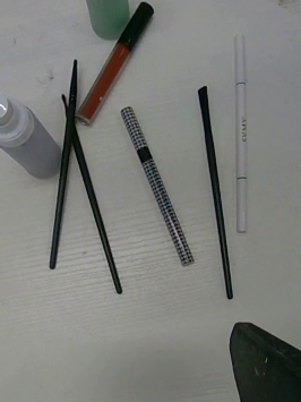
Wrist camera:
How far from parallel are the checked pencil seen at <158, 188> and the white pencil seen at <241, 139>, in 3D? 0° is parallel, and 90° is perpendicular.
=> 22 deg.
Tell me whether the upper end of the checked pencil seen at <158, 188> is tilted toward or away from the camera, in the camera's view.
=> Away.
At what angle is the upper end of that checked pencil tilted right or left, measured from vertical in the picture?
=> 22 deg left.
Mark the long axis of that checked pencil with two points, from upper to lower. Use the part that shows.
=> <125, 107> and <189, 264>
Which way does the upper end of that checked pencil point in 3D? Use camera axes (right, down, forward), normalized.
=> (-0.37, -0.90, 0.23)
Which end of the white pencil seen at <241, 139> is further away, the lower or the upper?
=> Upper.
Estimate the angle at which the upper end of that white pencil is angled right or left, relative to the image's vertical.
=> 1 deg left.
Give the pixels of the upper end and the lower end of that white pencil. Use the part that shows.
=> <240, 35> and <242, 232>
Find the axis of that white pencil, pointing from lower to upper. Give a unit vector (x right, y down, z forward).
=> (0.00, -0.97, 0.24)
